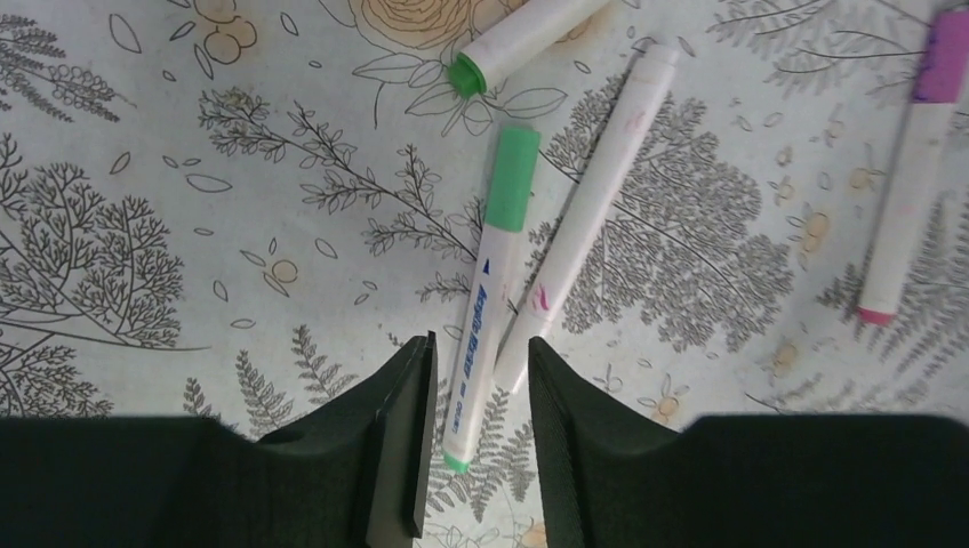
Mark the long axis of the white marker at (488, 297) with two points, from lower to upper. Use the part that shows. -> (454, 471) and (521, 128)
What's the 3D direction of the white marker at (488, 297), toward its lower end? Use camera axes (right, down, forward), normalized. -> x=-0.18, y=0.94, z=0.29
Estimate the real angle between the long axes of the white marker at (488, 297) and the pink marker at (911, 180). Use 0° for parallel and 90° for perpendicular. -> 13 deg
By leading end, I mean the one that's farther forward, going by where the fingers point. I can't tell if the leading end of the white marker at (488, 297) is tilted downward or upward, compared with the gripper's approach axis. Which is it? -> upward
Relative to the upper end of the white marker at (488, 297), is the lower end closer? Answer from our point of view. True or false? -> false
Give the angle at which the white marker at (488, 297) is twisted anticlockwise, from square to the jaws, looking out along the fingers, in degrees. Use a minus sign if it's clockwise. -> -12
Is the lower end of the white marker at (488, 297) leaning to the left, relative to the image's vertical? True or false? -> true
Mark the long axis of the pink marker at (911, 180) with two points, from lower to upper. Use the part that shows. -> (876, 324) and (956, 10)
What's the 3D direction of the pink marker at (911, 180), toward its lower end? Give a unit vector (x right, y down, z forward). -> x=0.05, y=0.94, z=0.33
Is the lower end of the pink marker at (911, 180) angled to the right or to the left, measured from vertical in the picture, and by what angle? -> to the left by 14 deg
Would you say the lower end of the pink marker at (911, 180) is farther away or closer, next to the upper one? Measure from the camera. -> farther away
